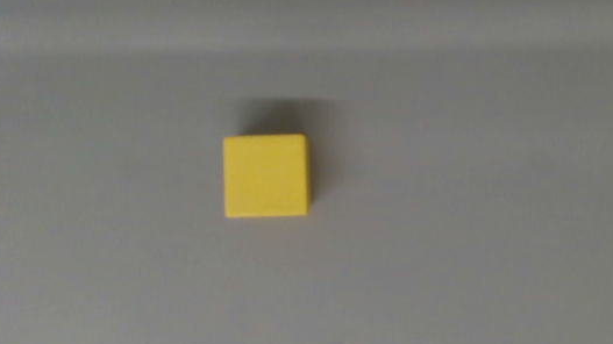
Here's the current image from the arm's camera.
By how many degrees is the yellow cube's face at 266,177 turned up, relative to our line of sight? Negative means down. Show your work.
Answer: Normal (right, down, forward): (-0.05, 0.04, -1.00)
Result: -3
